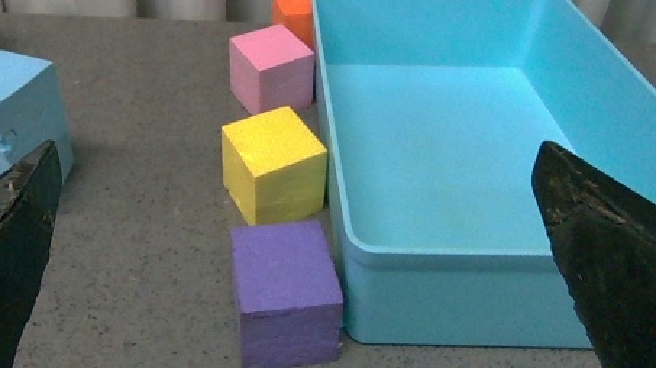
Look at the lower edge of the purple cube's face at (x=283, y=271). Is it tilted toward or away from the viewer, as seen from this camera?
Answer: toward the viewer
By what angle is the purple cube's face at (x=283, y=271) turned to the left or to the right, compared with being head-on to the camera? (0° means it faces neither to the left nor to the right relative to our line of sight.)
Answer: to the right by 3 degrees
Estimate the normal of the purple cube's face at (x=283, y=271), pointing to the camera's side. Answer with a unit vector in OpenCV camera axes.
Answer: [0.09, -0.70, -0.71]
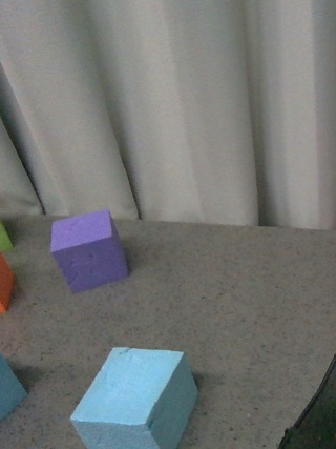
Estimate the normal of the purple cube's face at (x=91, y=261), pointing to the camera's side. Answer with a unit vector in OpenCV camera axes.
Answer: [0.20, 0.52, -0.83]
